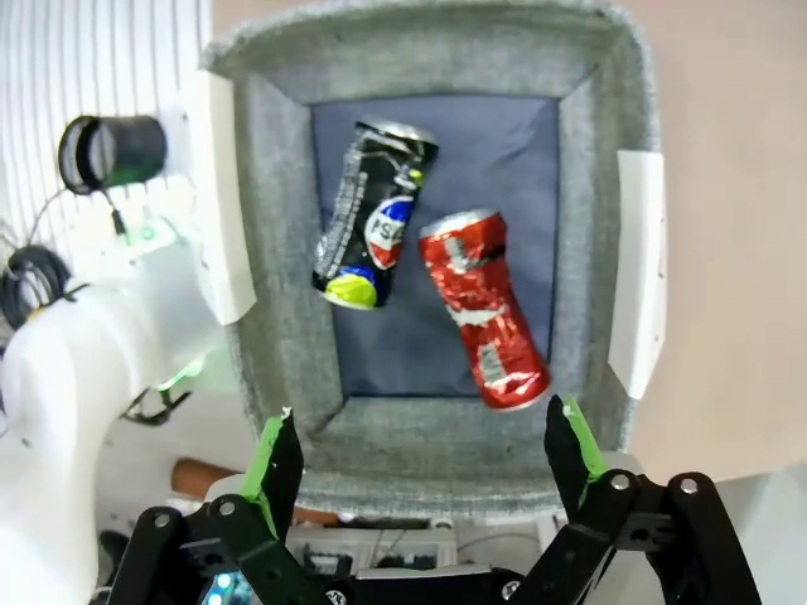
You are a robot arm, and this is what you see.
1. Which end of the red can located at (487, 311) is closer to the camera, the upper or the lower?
the upper end
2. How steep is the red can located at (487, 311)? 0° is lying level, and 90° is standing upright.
2°
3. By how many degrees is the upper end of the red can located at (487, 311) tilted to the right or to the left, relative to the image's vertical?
21° to the left
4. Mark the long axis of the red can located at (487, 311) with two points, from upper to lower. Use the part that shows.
(450, 215) and (522, 408)
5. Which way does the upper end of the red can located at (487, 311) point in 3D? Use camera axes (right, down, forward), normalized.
[-0.39, -0.89, -0.25]
